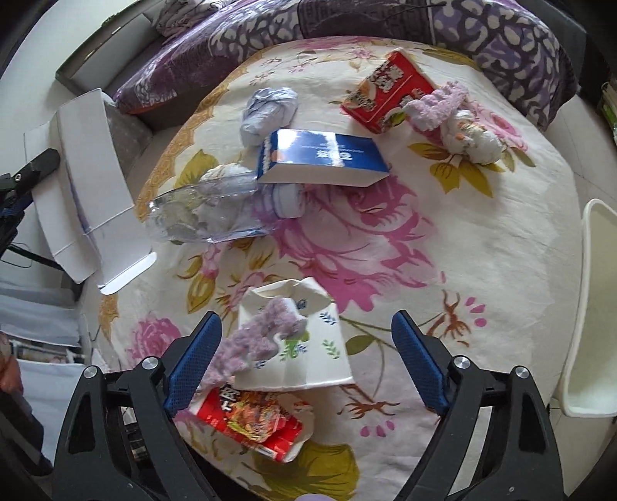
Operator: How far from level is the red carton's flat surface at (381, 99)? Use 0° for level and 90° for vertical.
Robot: 46°
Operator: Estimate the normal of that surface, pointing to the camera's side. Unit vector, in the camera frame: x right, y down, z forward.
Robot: (-0.13, 0.46, -0.88)
